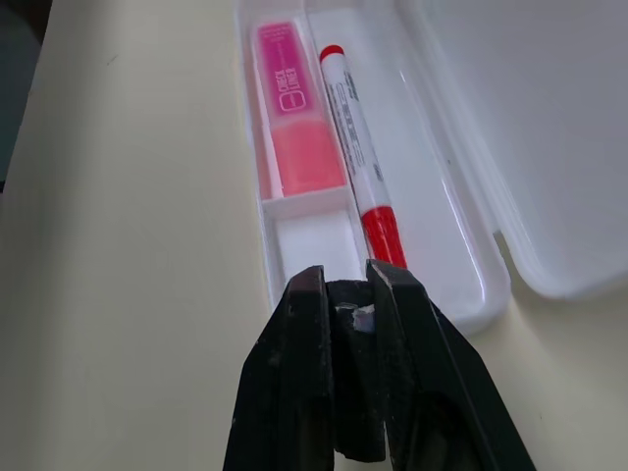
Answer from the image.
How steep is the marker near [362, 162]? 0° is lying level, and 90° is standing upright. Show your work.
Ends: lower [392, 271]; upper [330, 44]
Axis, upper to lower (right, down, forward): (0.18, 0.91, -0.37)
Up: (-0.03, -0.42, -0.91)
Result: 3°.

